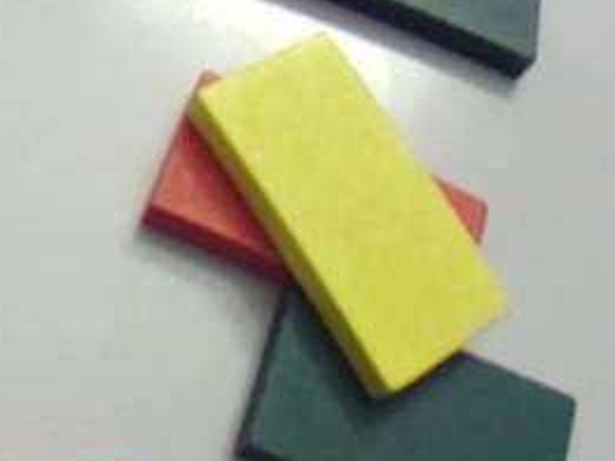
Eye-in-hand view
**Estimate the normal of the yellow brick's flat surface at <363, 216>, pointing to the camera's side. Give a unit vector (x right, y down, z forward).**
x=0.37, y=-0.34, z=-0.87

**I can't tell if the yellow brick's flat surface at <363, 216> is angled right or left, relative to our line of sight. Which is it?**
right

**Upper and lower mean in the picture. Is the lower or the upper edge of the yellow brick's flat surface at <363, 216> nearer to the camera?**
lower

